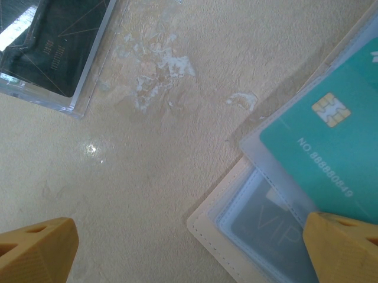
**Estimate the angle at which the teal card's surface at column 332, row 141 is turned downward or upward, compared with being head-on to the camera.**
up by 5°

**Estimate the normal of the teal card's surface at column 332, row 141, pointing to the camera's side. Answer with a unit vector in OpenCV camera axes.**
[-0.48, -0.09, -0.87]

